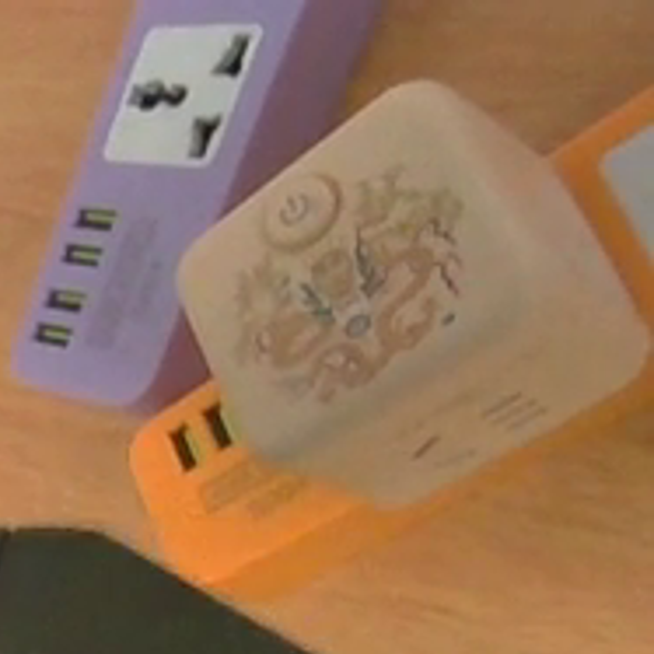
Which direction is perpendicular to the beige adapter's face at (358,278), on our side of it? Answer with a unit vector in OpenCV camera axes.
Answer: x=-0.45, y=-0.27, z=-0.85
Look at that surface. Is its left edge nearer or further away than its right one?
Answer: Further away
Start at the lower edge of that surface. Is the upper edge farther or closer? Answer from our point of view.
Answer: Farther
